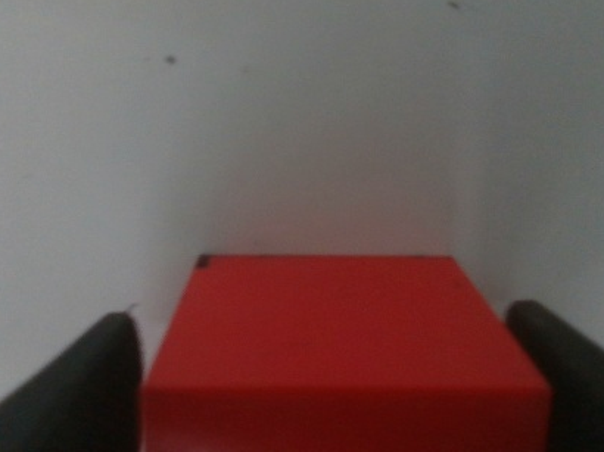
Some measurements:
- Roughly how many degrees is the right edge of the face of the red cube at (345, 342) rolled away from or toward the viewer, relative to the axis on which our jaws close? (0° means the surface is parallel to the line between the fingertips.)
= away by 5°
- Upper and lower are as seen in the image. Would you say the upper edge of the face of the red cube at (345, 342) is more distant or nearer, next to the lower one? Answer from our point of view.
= more distant
